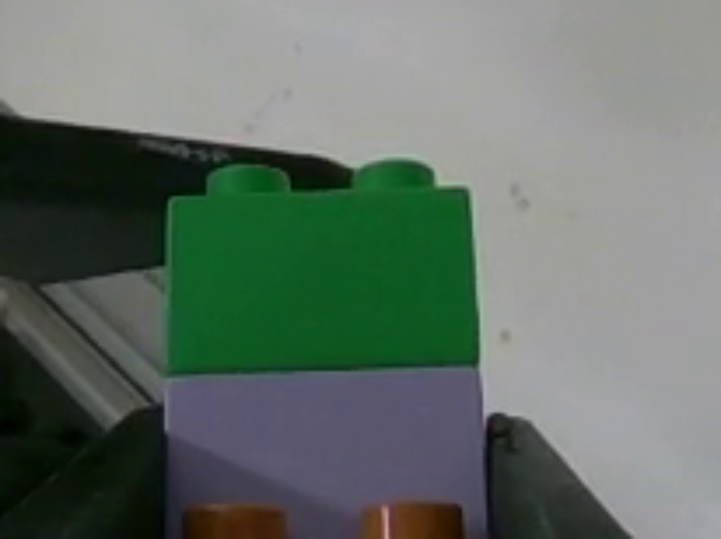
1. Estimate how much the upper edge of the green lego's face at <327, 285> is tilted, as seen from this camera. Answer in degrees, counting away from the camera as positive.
20
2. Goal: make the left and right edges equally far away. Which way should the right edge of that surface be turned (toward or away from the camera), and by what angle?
Turn it 3 degrees away from the camera
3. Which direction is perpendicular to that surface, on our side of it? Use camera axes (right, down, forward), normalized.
(-0.03, -0.36, -0.93)
